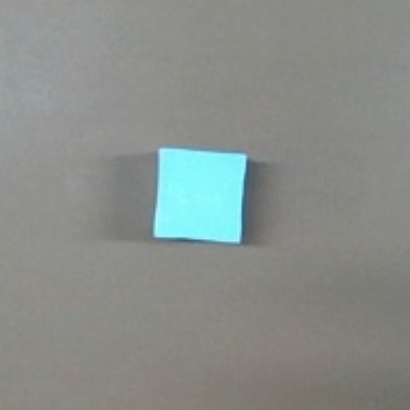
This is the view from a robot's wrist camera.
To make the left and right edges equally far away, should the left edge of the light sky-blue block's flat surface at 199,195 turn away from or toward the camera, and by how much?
Turn it away from the camera by 5 degrees

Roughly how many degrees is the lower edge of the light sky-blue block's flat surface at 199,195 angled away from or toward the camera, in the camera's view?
Toward by 1 degree

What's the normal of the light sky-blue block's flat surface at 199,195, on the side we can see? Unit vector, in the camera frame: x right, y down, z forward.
(0.10, -0.01, -1.00)

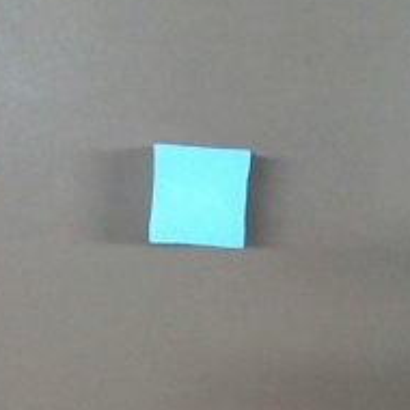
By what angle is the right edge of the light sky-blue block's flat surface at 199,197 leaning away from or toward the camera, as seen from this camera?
Away by 5 degrees

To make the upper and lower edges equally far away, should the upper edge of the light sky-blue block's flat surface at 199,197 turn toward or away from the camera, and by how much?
Turn it away from the camera by 1 degree

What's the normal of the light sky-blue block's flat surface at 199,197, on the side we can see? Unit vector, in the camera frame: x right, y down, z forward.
(0.09, 0.03, -1.00)

